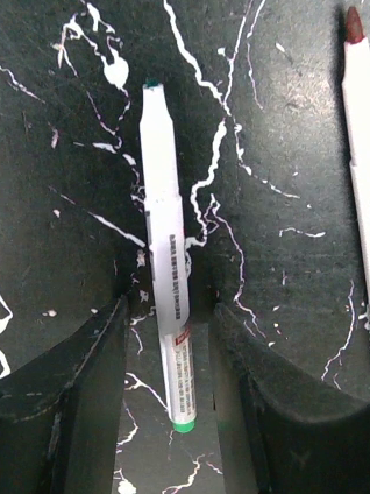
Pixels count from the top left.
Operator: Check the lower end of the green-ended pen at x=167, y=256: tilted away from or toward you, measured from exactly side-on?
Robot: away from me
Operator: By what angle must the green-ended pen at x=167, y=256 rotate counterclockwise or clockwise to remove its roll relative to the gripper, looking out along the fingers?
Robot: turn it clockwise by 4°
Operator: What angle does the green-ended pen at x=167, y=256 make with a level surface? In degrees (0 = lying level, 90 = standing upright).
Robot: 3°
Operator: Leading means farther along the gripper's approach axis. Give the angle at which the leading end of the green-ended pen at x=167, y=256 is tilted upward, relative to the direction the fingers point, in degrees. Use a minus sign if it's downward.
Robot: 72
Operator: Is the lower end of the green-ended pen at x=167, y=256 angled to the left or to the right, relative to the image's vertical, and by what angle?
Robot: to the right by 5°
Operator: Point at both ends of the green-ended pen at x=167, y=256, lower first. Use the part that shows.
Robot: x=183, y=431 and x=151, y=82
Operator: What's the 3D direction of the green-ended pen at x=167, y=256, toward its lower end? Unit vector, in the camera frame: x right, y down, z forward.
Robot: (0.06, 0.85, 0.53)
